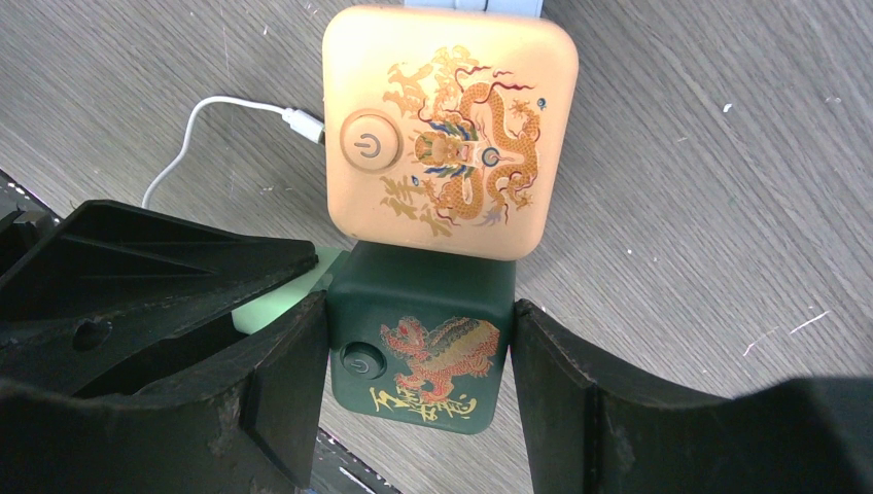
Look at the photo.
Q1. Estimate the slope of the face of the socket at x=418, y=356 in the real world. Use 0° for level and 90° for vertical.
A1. 2 deg

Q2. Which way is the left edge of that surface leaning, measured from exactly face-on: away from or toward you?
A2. away from me

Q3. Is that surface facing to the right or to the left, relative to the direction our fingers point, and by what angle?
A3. to the left by 11 deg

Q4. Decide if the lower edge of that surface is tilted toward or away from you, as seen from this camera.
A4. away from me

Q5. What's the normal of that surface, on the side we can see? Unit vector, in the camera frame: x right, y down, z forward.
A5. (-0.16, 0.46, -0.88)

